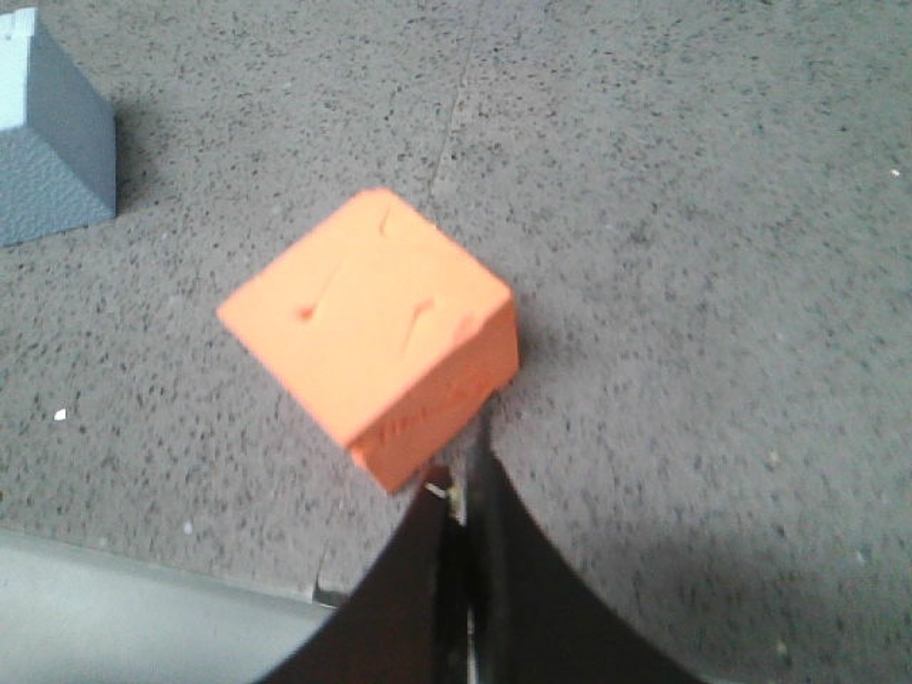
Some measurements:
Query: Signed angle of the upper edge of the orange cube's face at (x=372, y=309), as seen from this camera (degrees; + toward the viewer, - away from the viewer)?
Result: -28
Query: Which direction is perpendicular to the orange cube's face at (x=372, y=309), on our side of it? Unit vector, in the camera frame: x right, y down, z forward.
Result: [-0.10, -0.43, -0.90]
